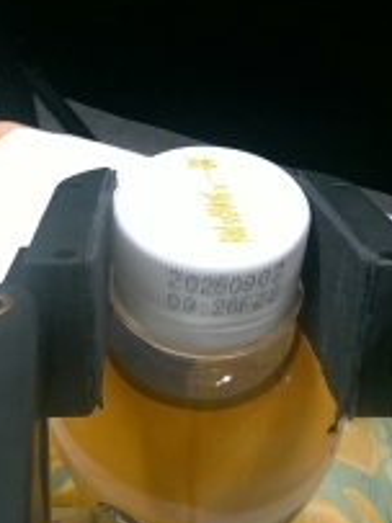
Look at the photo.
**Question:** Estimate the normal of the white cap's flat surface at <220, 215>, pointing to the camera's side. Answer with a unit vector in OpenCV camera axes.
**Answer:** (0.05, -0.72, -0.69)

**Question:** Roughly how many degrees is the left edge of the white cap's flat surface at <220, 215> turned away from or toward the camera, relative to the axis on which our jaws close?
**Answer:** 0°

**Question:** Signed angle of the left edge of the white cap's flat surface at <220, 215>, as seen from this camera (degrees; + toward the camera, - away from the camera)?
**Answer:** 7

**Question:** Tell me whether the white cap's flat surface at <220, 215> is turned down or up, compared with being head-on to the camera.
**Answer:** Up

